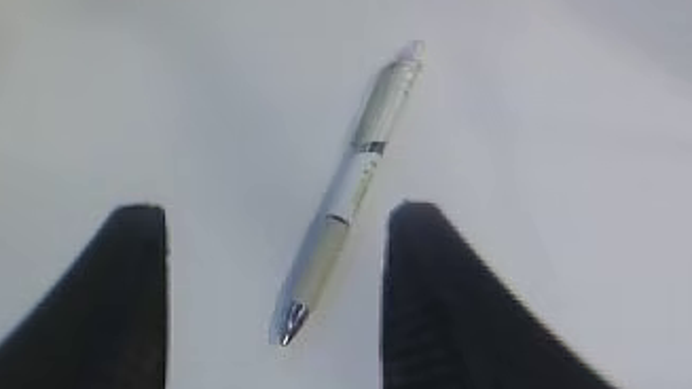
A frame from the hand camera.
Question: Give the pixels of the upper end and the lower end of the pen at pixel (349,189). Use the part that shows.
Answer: (413,39) and (282,345)

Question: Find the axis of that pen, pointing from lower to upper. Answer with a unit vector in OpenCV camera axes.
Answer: x=0.38, y=-0.86, z=0.34

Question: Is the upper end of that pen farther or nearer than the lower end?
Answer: Farther

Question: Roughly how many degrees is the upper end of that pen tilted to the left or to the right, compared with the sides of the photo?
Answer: 23 degrees to the right

